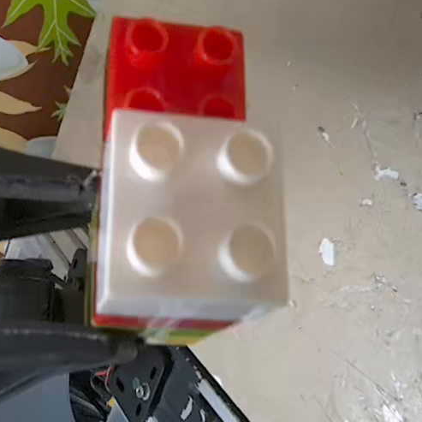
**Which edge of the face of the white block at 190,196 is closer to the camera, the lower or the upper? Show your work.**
Normal (right, down, forward): [0.13, -0.19, -0.97]
Result: the lower edge

